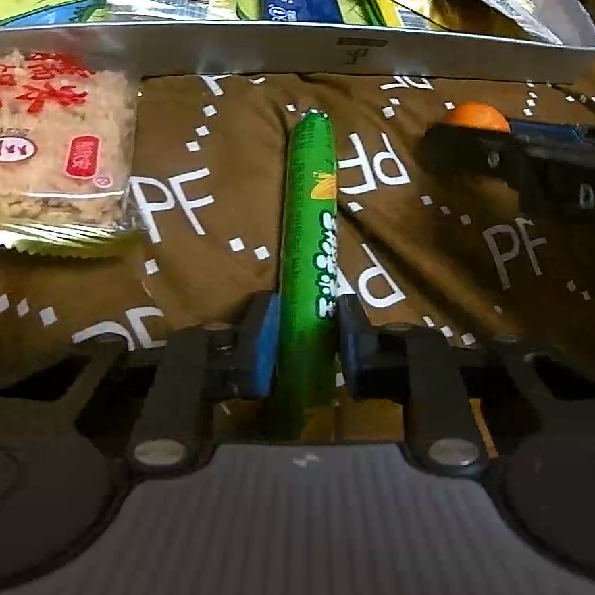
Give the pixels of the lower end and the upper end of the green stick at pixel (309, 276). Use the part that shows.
(306, 440) and (311, 110)
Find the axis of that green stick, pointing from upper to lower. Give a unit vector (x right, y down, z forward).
[-0.02, 0.90, -0.43]
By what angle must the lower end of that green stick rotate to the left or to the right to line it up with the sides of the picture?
Turn it 1 deg to the right
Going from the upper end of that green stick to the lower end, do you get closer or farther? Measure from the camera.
Closer
